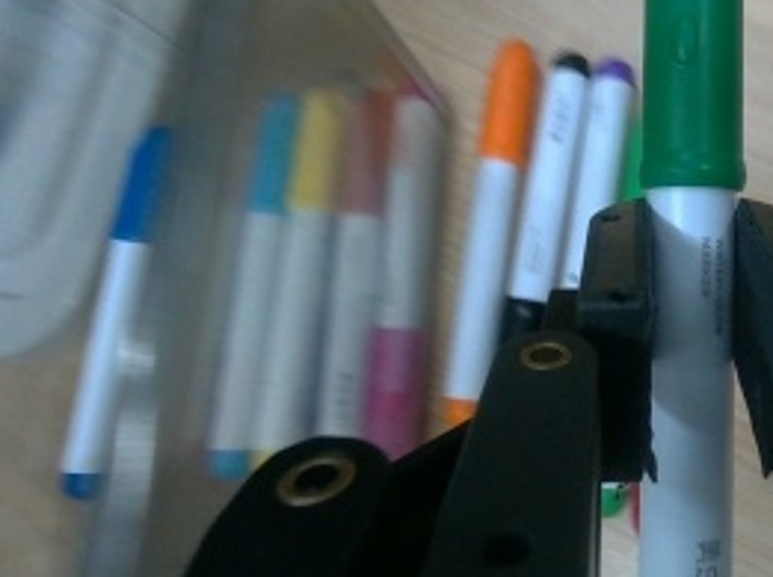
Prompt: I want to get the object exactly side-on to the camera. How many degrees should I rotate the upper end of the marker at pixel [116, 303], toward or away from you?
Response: turn it 2° toward me

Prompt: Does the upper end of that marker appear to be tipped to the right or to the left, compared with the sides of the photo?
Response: to the right

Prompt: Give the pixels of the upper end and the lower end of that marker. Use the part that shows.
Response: [155, 126] and [70, 500]

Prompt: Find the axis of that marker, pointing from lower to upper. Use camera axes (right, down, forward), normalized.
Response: (0.11, -0.99, 0.08)

